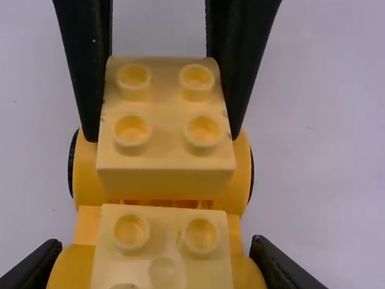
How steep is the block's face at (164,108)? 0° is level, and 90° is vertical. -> 7°
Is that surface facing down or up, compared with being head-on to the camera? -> Up
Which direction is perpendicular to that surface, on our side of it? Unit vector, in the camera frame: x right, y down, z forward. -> [0.16, -0.43, -0.89]
